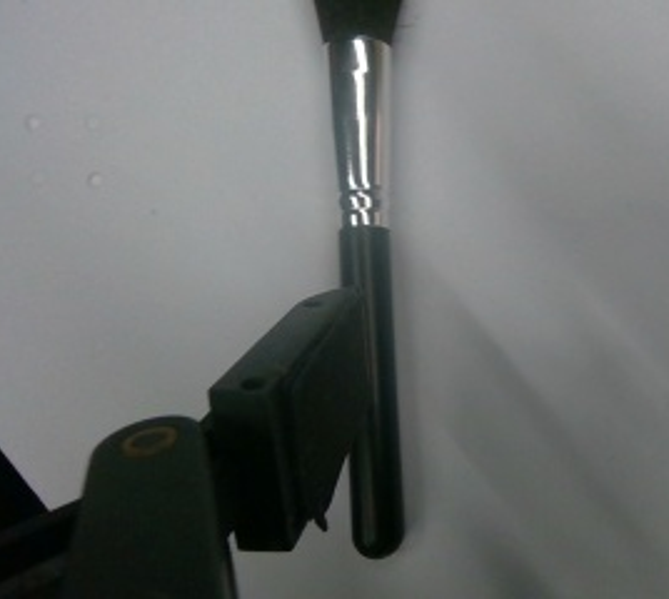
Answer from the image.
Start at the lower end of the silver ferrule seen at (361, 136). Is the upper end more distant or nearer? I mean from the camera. More distant
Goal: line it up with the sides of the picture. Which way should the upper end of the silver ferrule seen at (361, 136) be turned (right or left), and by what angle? Turn it right by 1°
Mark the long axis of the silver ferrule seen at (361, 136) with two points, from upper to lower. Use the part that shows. (360, 37) and (363, 226)
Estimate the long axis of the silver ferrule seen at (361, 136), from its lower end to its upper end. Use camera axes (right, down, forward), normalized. (-0.01, -0.99, 0.11)
